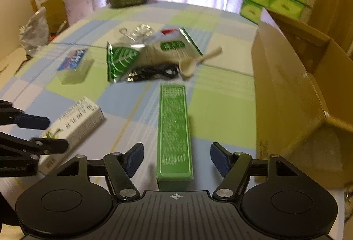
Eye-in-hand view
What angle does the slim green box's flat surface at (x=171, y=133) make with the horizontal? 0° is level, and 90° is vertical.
5°.
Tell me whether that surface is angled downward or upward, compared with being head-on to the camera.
Up.
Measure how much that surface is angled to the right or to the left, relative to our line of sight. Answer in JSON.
{"direction": "left", "degrees": 2}
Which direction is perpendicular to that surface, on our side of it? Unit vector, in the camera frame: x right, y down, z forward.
(-0.01, -0.52, -0.86)
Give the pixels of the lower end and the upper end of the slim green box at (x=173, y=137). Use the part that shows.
(x=175, y=190) and (x=171, y=84)
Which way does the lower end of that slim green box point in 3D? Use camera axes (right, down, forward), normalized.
(0.04, 0.86, -0.52)
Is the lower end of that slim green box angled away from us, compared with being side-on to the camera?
No.
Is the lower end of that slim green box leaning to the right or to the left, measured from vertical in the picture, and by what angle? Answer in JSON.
{"direction": "right", "degrees": 2}
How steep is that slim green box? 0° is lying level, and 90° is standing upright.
4°.
